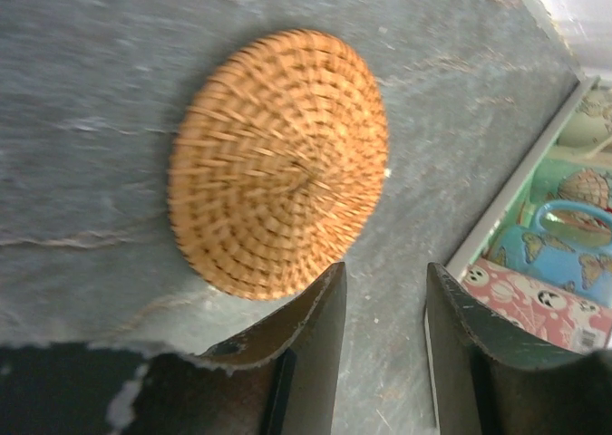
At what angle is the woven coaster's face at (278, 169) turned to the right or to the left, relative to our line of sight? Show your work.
Normal (right, down, forward): x=0.68, y=0.31, z=-0.67
Result: Right by 40 deg.

